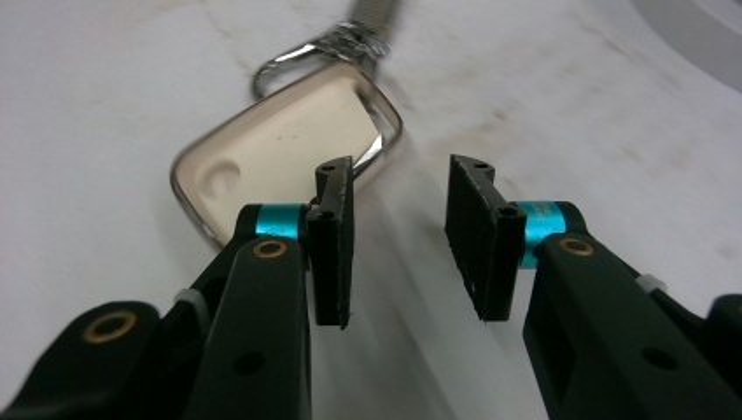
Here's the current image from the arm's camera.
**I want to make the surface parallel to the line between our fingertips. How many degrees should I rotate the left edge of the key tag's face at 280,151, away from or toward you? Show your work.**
Normal (right, down, forward): [-0.03, -0.36, -0.93]
Line between the fingertips: [1.00, 0.01, 0.01]
Result: Turn it toward me by 2°

